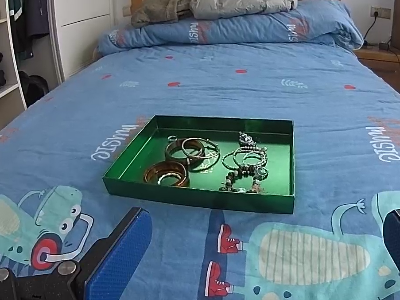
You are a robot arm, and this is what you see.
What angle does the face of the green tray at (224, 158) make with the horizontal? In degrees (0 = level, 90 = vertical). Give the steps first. Normal (right, down, forward): x=-0.12, y=-0.83, z=-0.55
Up: x=-0.14, y=-0.83, z=-0.54
Result: 1°
